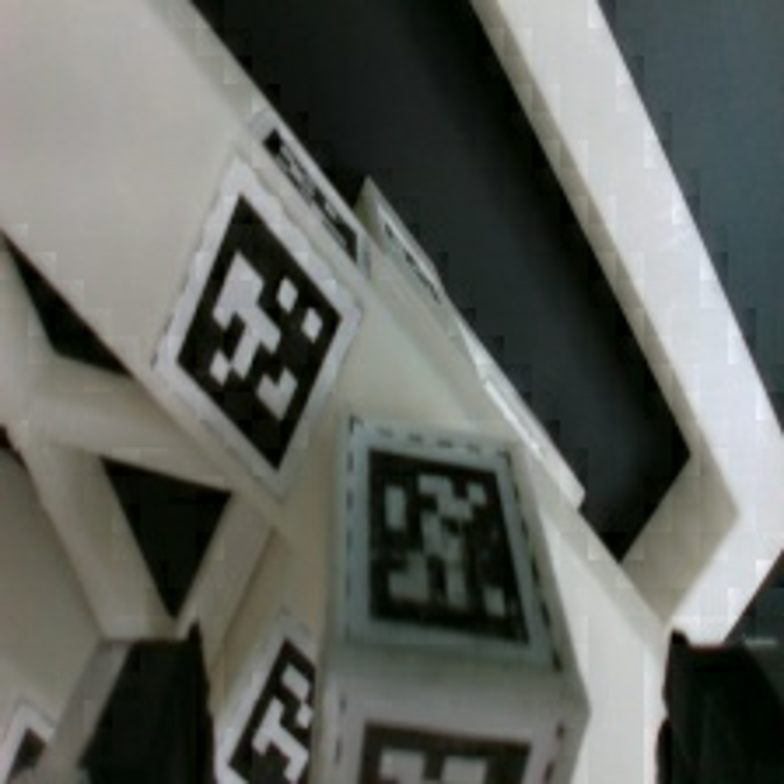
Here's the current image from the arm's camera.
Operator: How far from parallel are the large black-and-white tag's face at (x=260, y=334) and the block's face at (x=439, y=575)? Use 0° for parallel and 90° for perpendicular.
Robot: 77 degrees
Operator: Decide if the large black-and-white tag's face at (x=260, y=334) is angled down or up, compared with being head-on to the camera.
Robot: Down
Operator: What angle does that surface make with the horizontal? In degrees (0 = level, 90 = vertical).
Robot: 3 degrees
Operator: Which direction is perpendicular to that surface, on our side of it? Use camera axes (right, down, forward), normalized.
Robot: x=0.06, y=0.32, z=-0.94
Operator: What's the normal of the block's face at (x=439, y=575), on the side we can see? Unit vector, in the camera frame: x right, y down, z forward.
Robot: x=0.14, y=-0.84, z=-0.52
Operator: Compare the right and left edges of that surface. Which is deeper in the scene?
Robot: The right edge
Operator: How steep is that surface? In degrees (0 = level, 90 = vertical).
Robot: 77 degrees
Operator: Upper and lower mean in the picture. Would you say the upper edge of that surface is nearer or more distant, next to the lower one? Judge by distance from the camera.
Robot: More distant
